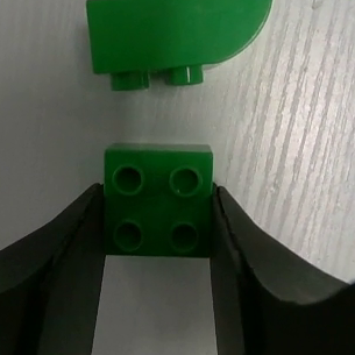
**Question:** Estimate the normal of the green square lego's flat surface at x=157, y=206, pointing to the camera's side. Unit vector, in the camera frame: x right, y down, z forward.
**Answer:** x=-0.04, y=0.14, z=-0.99

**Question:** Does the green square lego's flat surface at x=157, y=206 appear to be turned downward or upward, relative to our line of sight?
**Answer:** Downward.

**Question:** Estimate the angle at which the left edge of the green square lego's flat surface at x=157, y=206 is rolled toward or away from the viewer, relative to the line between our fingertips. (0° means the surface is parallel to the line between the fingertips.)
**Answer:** 2 degrees away from the viewer.

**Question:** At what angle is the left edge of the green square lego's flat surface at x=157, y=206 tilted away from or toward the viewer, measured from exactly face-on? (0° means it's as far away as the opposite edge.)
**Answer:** 5 degrees away from the viewer.

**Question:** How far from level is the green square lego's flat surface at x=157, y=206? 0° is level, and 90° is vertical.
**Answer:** 2 degrees.

